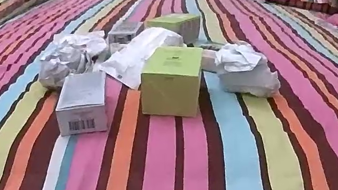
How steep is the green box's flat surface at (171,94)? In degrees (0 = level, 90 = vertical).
85°.
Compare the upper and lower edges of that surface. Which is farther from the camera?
The lower edge.
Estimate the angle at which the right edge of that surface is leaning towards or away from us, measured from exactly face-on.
Towards us by 8°.
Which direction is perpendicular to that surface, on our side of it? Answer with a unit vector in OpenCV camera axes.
(-0.13, 0.37, -0.92)
